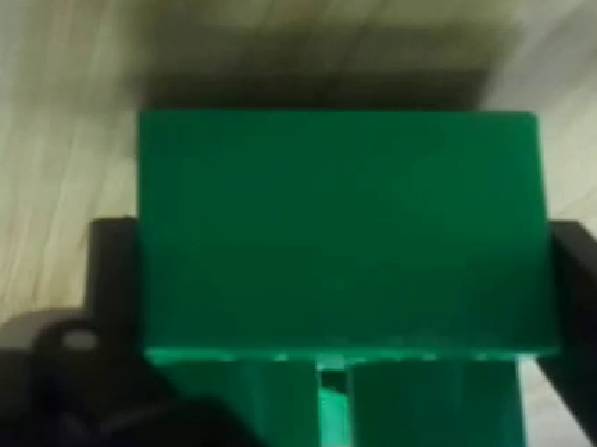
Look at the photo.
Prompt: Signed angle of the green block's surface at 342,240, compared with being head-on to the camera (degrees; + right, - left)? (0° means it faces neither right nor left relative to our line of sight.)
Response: 11

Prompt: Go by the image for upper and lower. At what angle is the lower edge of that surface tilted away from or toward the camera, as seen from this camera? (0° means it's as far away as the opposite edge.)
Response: Toward the camera by 15 degrees

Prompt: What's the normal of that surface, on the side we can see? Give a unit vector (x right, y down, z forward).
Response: [0.14, -0.26, -0.95]

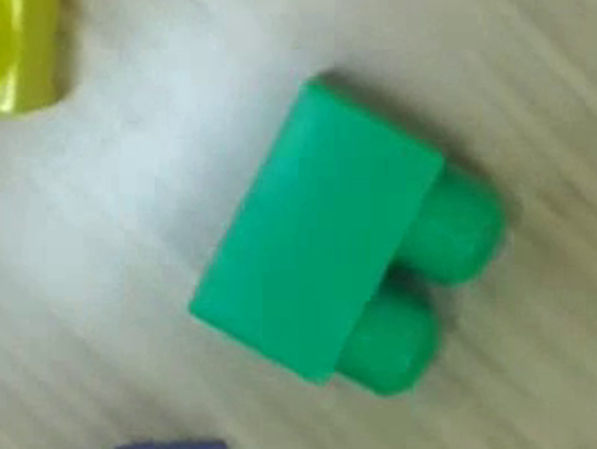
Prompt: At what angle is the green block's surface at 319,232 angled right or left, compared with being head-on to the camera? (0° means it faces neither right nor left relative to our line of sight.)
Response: Left by 5 degrees

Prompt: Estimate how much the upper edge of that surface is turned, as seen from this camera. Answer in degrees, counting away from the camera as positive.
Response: -12

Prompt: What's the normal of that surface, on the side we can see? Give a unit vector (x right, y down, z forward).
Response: [-0.10, 0.20, -0.98]

